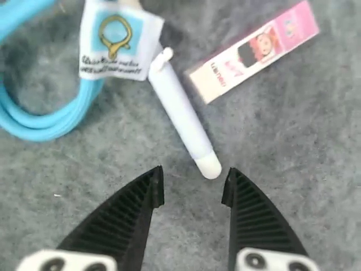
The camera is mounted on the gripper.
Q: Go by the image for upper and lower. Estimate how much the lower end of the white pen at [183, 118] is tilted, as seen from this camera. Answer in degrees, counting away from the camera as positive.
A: 14
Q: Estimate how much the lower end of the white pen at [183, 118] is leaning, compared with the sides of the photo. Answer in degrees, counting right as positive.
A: 27
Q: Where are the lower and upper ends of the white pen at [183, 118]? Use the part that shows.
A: [214, 178] and [151, 55]
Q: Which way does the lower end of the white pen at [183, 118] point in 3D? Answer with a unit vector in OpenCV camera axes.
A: (0.45, 0.85, 0.28)
